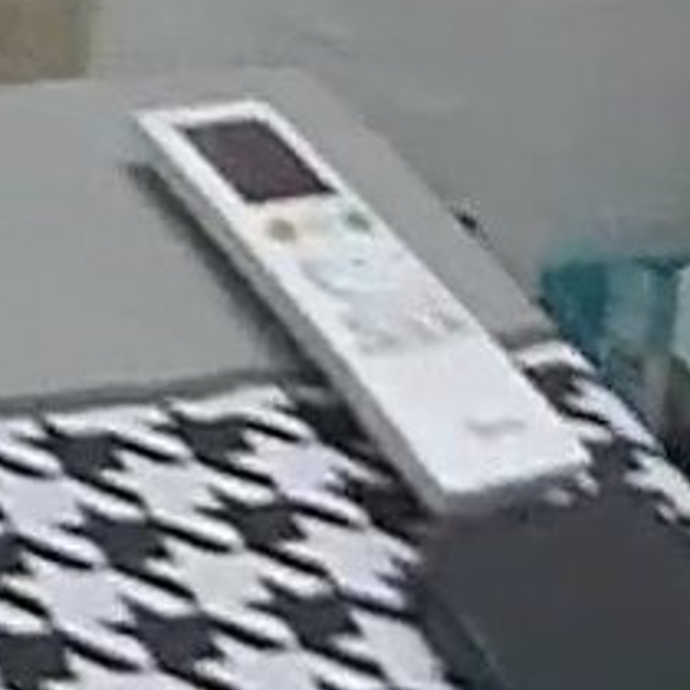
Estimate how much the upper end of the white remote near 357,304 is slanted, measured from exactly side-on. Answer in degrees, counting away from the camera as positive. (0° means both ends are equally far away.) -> 44
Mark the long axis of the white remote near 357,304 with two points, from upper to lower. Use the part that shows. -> 161,84 and 541,530
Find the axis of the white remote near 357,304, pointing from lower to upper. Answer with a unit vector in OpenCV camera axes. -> (-0.50, -0.55, 0.67)
